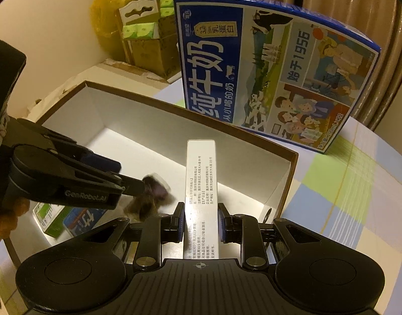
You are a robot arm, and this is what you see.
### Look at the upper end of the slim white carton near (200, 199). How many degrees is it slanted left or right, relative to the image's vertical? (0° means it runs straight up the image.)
left by 2 degrees

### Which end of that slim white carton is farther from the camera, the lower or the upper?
upper

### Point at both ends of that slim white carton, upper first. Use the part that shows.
(199, 139) and (202, 259)

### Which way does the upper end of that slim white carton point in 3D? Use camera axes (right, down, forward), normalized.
[-0.03, -0.86, 0.51]

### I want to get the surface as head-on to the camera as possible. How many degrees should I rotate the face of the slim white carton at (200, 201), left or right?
turn it right by 2 degrees

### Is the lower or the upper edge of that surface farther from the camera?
upper

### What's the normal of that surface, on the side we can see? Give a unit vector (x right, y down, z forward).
[-0.03, -0.51, -0.86]

